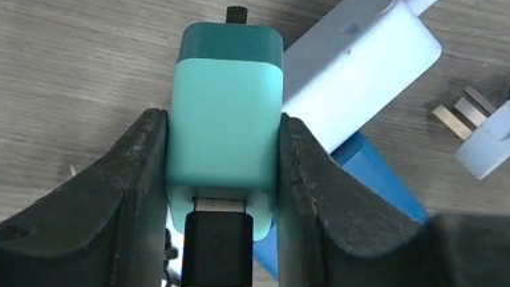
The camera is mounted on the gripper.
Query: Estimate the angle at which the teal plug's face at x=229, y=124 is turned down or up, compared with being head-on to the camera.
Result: up by 20°
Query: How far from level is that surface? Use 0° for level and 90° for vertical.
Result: 41°
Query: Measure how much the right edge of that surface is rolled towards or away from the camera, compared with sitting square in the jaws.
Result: towards by 1°
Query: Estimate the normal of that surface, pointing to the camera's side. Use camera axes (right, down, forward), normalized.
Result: (0.03, -0.31, -0.95)
